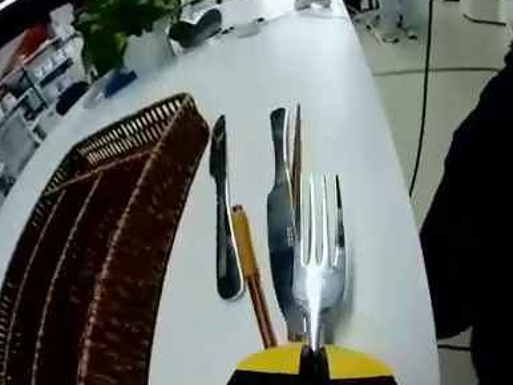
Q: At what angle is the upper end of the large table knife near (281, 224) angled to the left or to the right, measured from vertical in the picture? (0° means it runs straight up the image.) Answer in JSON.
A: {"direction": "left", "degrees": 2}
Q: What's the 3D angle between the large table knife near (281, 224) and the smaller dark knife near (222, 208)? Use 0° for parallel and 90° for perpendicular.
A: 11 degrees.
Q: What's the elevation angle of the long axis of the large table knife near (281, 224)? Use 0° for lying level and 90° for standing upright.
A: 2 degrees.
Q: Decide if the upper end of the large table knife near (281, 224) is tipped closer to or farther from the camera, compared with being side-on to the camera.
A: Farther.
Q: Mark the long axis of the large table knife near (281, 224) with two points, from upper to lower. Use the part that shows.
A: (279, 108) and (288, 340)
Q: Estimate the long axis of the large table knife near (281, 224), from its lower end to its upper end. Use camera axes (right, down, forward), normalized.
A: [0.04, -0.71, 0.70]
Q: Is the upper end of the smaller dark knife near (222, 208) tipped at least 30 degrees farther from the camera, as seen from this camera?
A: Yes.
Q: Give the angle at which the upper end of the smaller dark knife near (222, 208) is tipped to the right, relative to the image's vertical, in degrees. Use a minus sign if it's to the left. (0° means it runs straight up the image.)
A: -5
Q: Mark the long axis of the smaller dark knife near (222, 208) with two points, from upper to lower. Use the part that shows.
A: (217, 116) and (234, 299)
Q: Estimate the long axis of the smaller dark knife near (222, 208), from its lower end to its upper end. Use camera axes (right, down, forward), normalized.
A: [-0.15, -0.69, 0.71]
